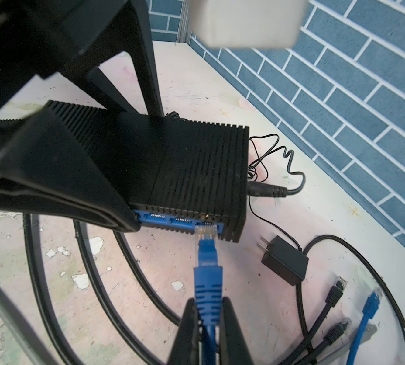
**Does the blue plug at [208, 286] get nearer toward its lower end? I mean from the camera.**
yes

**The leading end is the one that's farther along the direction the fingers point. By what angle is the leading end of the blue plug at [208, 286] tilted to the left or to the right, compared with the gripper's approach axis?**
1° left

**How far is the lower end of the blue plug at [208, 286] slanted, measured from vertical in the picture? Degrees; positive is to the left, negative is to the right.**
-2

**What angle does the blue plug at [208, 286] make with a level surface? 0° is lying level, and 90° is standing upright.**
4°

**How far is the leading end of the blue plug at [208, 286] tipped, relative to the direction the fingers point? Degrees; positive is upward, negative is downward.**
29

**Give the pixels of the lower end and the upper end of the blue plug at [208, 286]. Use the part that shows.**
[210, 364] and [207, 224]

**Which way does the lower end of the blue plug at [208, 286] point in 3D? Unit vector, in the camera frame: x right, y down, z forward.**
[0.01, 0.80, -0.60]

